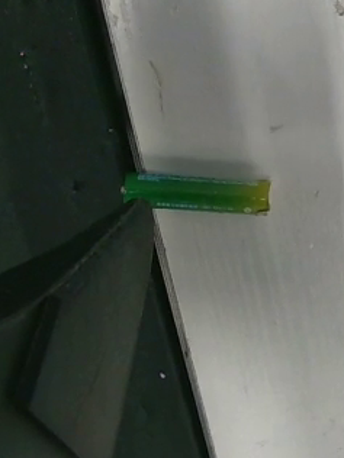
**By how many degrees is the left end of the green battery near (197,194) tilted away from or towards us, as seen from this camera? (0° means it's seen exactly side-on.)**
Away from us by 4 deg

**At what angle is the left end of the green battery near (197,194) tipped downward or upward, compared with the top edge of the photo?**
Upward by 5 deg

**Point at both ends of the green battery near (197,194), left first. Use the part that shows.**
(122,187) and (269,201)

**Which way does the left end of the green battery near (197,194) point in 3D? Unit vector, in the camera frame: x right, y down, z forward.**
[-0.99, -0.10, 0.10]

